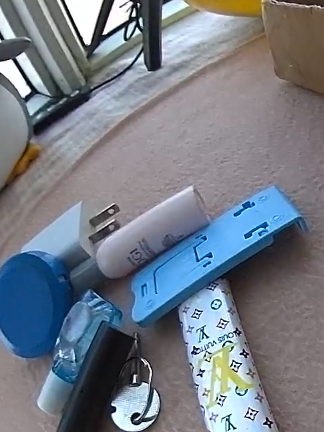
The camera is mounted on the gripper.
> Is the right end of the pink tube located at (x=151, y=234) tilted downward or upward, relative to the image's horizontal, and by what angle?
upward by 33 degrees
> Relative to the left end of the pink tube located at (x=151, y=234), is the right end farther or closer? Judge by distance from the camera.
closer
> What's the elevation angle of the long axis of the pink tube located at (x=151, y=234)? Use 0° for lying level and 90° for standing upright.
3 degrees
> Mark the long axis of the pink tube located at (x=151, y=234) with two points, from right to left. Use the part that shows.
(x=204, y=203) and (x=100, y=269)
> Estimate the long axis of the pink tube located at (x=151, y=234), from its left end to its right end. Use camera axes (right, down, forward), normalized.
[0.85, -0.48, -0.24]
